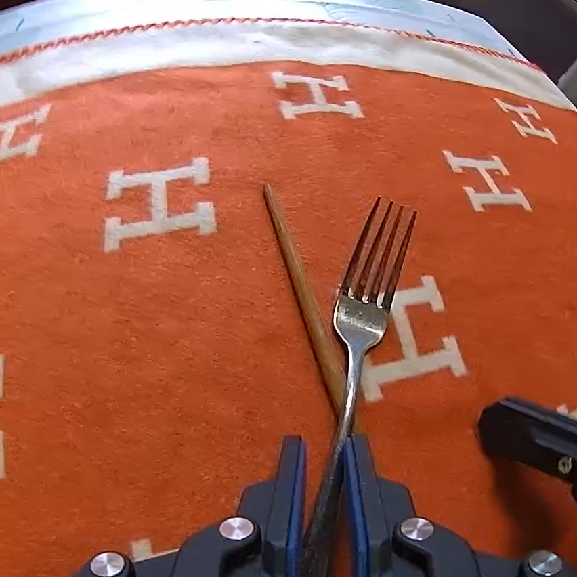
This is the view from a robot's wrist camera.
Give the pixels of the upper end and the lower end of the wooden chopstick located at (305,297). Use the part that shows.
(264,183) and (346,413)
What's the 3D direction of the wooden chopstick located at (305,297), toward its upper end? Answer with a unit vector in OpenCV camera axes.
(-0.29, -0.85, 0.45)
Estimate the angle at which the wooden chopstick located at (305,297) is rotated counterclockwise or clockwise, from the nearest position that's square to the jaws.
Counterclockwise by 22 degrees
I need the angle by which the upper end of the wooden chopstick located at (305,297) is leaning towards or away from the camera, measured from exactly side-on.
Away from the camera by 27 degrees
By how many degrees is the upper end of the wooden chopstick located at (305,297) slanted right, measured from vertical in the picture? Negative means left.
-20
